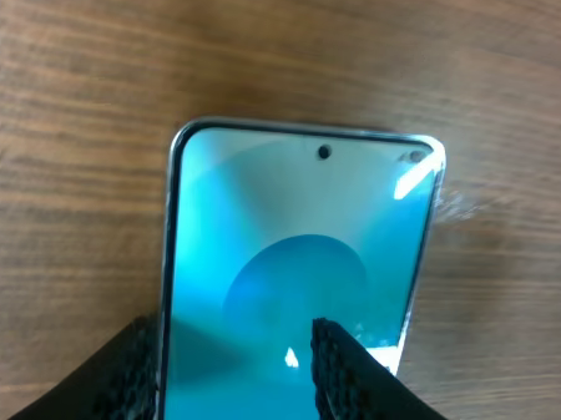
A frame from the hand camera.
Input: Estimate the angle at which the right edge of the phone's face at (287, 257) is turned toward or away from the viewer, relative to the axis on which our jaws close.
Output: Away by 17°
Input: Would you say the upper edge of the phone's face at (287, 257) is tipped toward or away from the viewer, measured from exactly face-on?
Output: Toward
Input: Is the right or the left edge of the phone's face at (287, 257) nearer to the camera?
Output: Left
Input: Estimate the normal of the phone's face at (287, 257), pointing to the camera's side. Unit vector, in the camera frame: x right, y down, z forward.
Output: [0.39, 0.24, -0.89]
